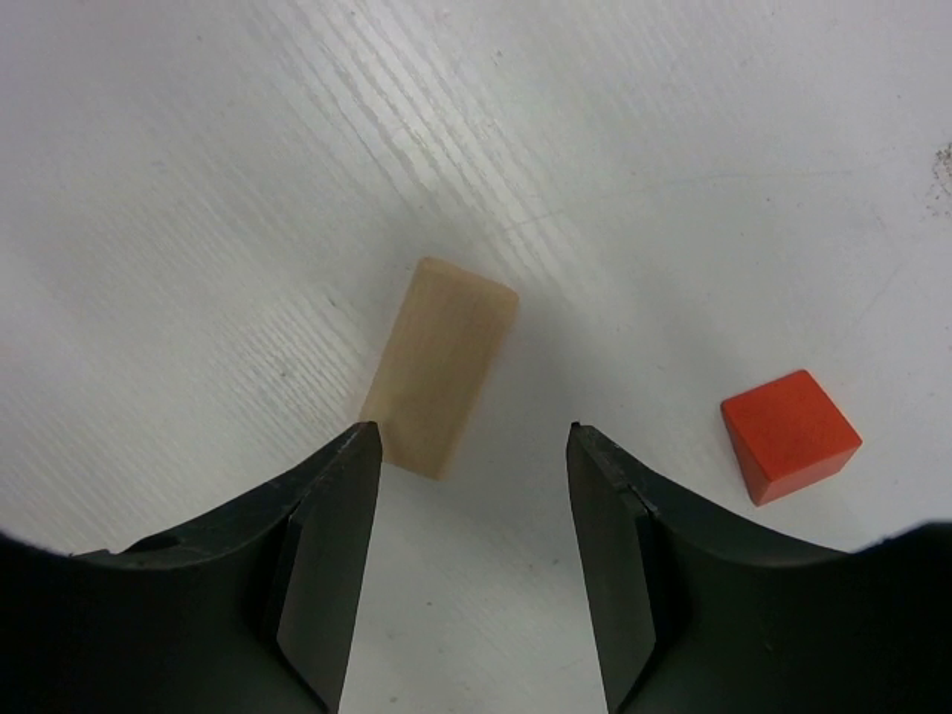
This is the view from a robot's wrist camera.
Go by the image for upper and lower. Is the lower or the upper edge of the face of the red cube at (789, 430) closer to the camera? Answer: Lower.
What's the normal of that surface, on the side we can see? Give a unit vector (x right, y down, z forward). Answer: (-0.21, -0.45, -0.87)
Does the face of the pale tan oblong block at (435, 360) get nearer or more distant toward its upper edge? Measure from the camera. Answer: Nearer.
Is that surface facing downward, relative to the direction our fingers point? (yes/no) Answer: No.
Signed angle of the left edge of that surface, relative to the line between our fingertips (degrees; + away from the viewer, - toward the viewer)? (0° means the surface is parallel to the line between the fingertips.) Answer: -6
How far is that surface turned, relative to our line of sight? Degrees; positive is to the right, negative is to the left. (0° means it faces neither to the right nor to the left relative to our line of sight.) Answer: 2
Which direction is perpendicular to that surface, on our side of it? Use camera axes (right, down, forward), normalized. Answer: (0.10, 0.20, -0.97)
